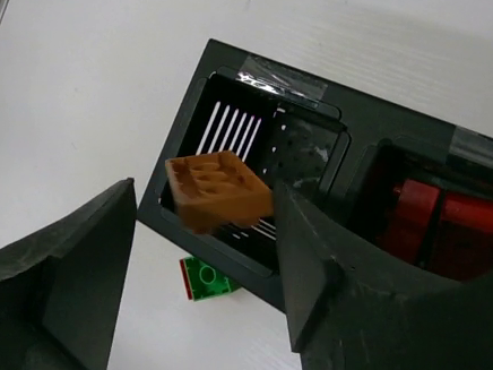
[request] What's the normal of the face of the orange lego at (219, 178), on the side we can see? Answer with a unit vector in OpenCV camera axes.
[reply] x=-0.04, y=-0.93, z=-0.38
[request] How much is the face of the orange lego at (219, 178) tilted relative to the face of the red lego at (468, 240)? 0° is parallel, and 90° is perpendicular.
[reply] 66 degrees.
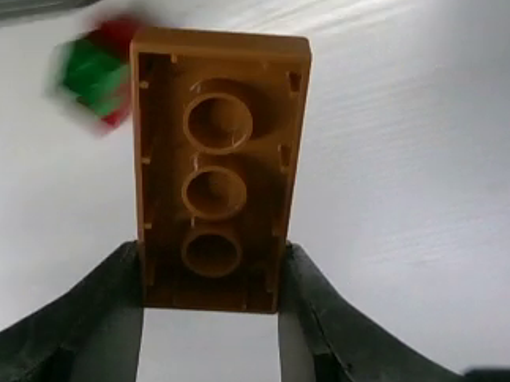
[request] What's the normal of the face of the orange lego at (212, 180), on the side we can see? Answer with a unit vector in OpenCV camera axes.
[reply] x=-0.03, y=0.50, z=-0.86
